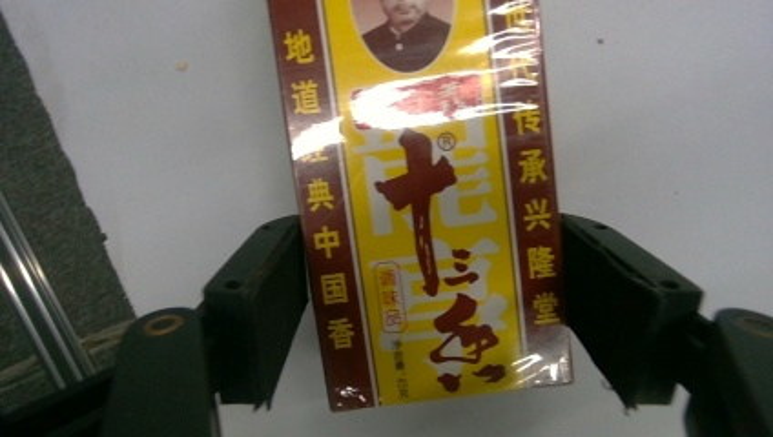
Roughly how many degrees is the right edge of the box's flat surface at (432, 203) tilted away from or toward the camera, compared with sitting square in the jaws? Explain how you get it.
Normal (right, down, forward): (-0.02, 0.09, -1.00)
Line between the fingertips: (1.00, 0.00, 0.00)
Result: 1° toward
